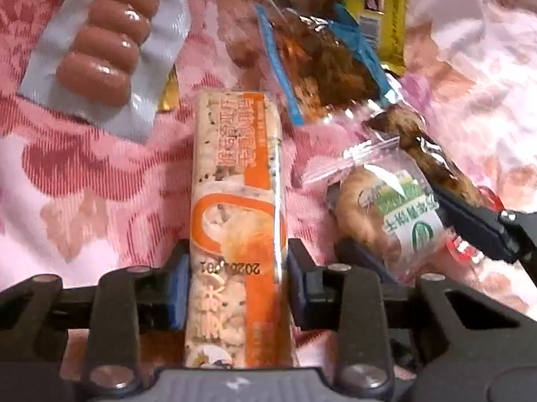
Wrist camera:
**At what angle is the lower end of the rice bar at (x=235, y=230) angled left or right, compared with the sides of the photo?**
0 degrees

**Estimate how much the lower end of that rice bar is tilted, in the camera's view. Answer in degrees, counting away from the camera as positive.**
-30

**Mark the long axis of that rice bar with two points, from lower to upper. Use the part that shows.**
(x=235, y=369) and (x=236, y=91)

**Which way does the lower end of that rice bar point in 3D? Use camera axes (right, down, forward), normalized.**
[0.04, 0.86, -0.51]

